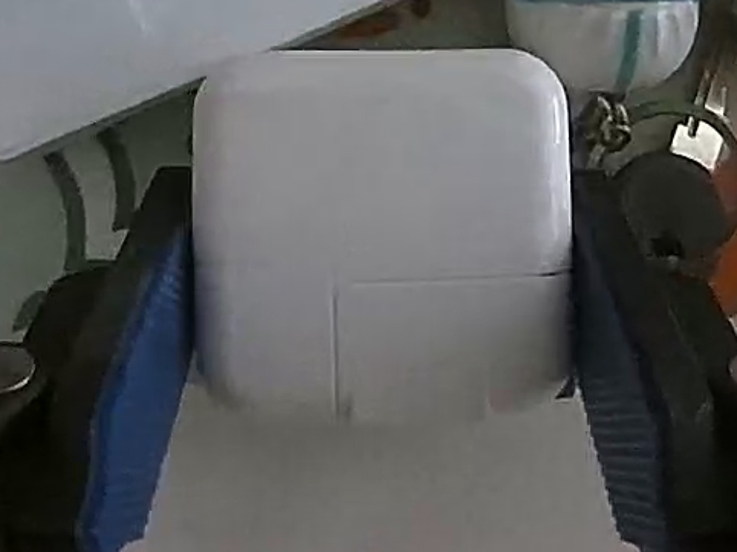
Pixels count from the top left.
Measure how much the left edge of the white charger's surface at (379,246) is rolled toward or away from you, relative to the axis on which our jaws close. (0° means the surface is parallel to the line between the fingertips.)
2 degrees toward
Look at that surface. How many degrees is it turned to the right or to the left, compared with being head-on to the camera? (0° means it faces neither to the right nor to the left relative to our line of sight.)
3 degrees right
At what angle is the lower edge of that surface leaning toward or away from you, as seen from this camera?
3 degrees away
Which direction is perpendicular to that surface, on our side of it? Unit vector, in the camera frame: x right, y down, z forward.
x=0.03, y=0.08, z=-1.00
